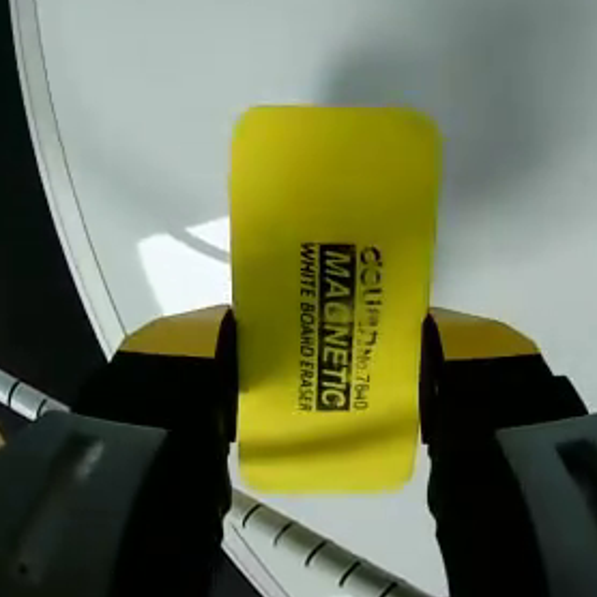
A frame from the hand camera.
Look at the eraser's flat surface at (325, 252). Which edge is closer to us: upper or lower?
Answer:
Upper
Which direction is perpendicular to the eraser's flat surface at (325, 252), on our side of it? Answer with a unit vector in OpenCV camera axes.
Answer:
(0.05, 0.28, -0.96)
